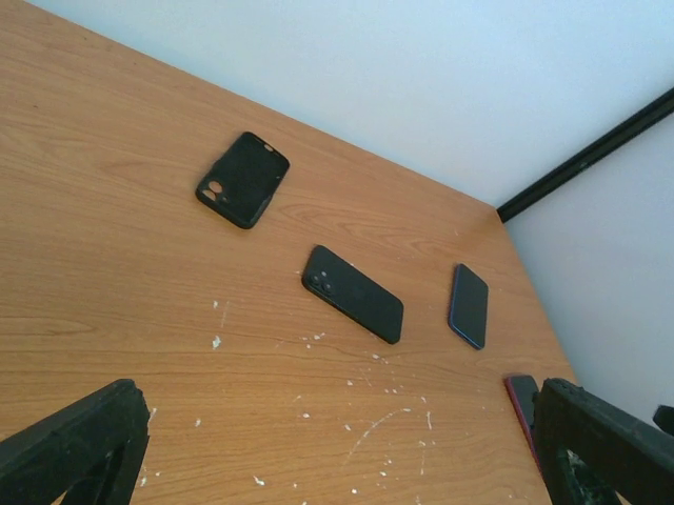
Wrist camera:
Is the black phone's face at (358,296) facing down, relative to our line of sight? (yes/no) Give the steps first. Normal (right, down, forward): (0.58, -0.50, -0.64)
Result: no
